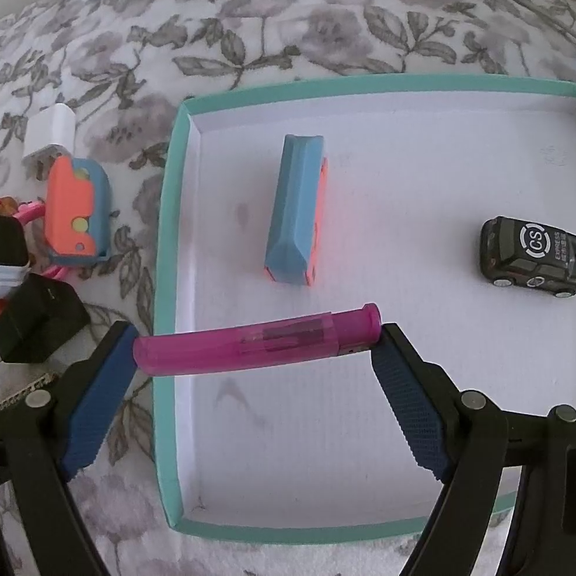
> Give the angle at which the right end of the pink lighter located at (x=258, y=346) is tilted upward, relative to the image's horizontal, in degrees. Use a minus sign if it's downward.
9
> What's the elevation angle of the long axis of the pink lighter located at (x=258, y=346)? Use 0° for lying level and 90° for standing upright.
3°
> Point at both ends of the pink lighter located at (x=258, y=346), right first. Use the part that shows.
(x=381, y=322) and (x=134, y=360)
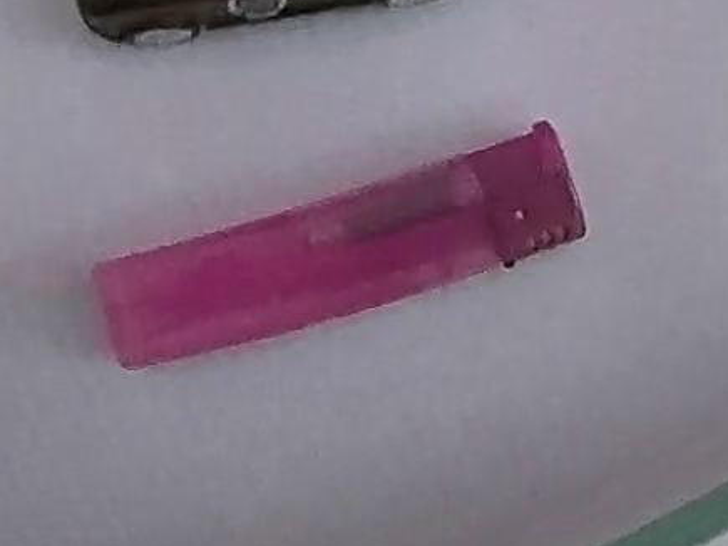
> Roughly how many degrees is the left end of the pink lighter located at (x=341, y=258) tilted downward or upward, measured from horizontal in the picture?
17° down
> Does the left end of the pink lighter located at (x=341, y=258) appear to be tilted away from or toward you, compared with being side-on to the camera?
away
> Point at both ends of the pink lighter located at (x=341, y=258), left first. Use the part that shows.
(x=103, y=321) and (x=573, y=177)
